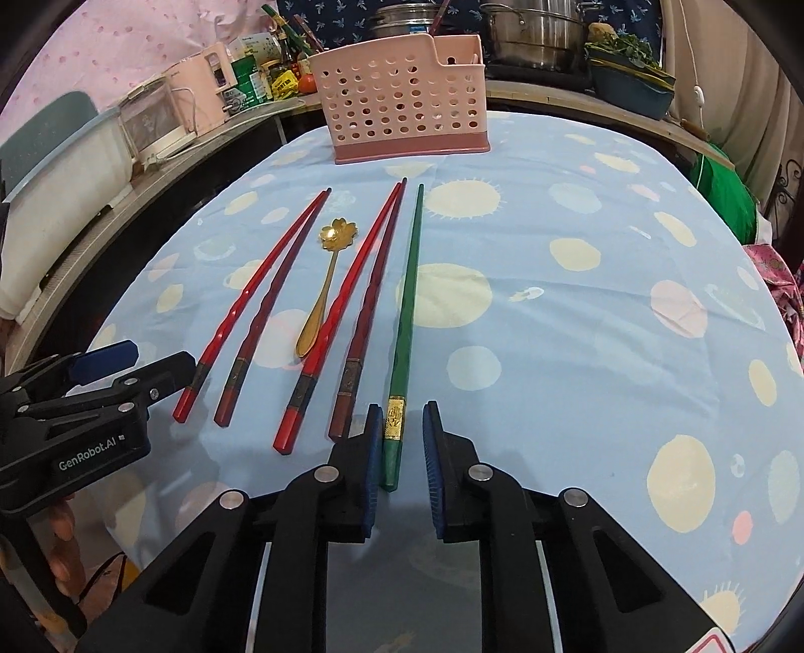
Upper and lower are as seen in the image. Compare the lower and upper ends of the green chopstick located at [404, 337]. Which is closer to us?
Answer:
Lower
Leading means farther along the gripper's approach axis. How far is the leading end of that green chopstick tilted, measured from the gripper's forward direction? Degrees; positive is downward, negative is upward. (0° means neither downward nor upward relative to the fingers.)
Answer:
-38
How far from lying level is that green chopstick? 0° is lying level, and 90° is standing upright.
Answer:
1°
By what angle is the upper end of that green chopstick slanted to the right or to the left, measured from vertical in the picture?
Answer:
Right by 6°
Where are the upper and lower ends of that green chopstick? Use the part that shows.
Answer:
[421, 184] and [387, 491]
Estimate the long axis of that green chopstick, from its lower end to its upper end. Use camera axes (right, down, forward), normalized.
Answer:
[0.09, -0.77, 0.63]
